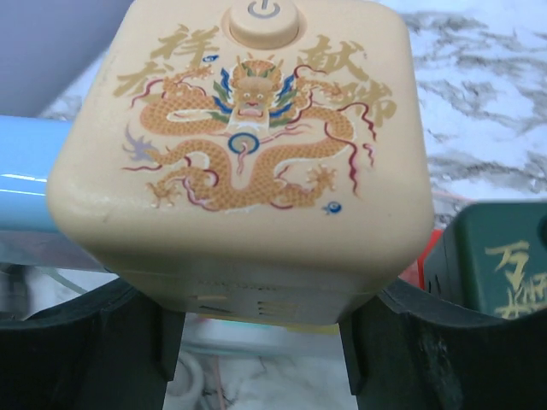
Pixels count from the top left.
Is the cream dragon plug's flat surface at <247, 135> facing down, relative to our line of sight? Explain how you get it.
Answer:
Normal (right, down, forward): x=-0.01, y=-0.41, z=-0.91
Result: no
